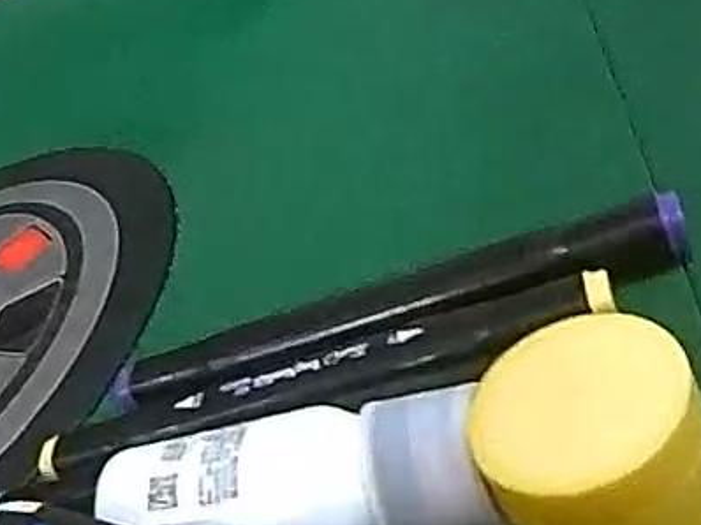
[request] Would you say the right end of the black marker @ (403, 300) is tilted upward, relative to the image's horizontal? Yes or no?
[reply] yes
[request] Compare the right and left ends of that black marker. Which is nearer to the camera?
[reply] the right end
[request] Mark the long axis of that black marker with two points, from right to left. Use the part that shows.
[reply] (682, 213) and (124, 385)
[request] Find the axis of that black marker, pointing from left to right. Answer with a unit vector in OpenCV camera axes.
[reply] [0.92, -0.29, -0.28]
